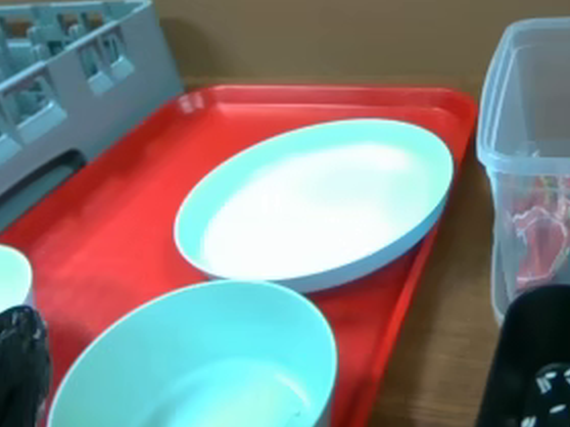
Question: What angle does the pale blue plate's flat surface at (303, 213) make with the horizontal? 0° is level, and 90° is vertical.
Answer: 0°

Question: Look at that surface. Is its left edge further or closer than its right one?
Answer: further

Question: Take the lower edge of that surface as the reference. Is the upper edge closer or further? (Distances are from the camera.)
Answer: further

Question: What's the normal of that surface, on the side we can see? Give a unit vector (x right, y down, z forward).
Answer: x=-0.21, y=-0.80, z=-0.56

